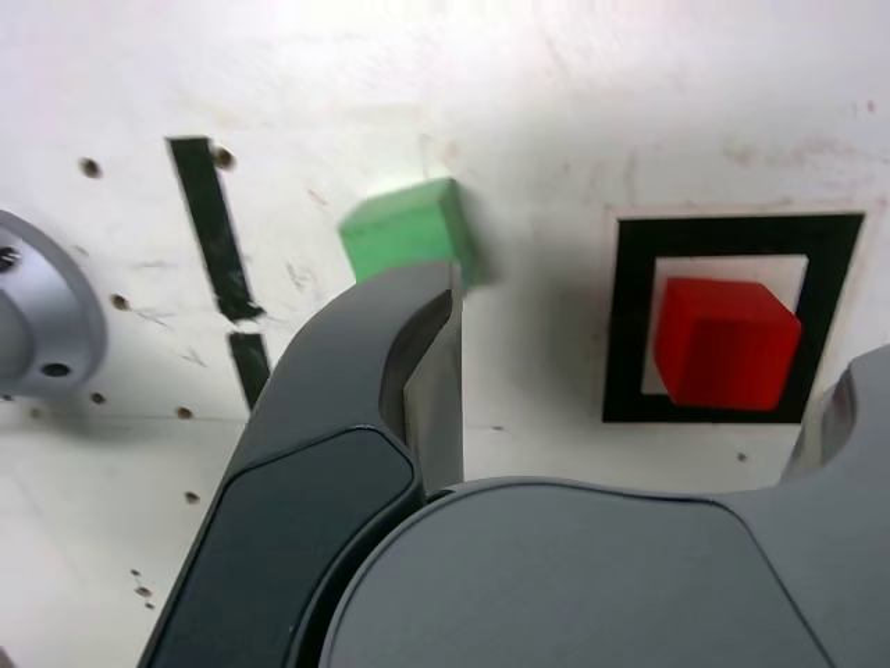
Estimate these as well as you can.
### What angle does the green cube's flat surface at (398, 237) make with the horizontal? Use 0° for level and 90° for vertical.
3 deg

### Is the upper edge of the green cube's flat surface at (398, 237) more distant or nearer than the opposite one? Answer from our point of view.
Nearer

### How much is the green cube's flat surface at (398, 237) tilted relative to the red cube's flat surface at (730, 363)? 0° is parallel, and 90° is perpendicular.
6 deg

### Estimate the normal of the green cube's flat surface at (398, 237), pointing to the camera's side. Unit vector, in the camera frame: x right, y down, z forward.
[-0.07, 0.45, -0.89]

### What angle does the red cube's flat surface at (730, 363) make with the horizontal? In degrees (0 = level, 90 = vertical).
5 deg

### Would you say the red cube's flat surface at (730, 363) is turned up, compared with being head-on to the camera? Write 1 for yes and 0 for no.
0

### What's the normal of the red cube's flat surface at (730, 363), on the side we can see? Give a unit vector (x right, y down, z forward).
[-0.17, 0.43, -0.89]

